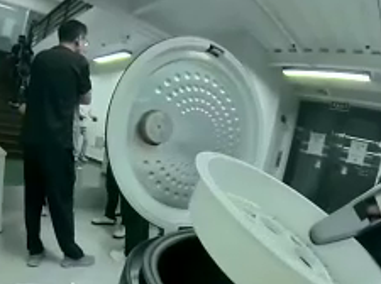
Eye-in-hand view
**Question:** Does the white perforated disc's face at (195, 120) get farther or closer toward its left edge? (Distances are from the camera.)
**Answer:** Closer

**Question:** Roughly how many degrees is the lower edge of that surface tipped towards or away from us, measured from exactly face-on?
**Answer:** Away by 1°

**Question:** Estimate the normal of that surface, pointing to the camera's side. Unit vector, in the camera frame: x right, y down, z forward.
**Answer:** [0.61, 0.08, -0.79]

